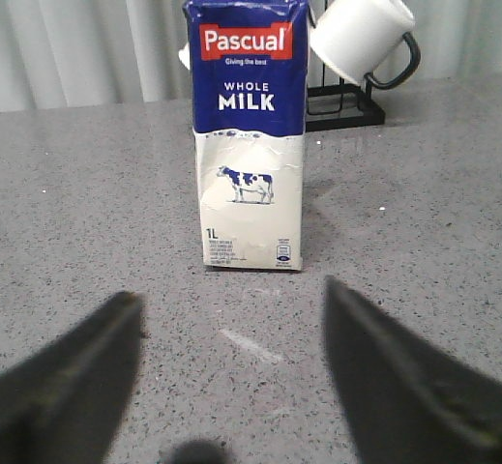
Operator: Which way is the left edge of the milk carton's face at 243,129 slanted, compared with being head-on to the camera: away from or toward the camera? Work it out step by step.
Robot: Normal (right, down, forward): (-0.20, 0.49, -0.85)
Result: Away
